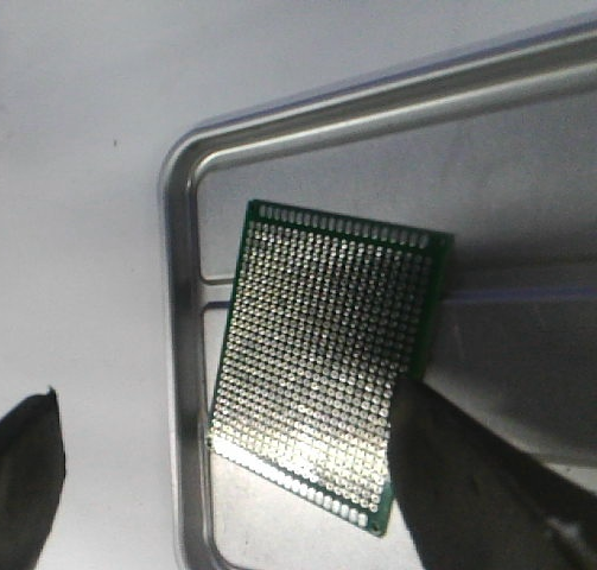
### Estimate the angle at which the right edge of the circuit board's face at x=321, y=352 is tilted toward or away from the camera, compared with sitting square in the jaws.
Toward the camera by 39 degrees.

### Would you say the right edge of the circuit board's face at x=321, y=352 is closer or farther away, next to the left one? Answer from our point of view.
Closer.

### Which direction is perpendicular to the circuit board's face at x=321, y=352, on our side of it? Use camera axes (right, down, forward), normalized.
[-0.52, 0.01, -0.85]

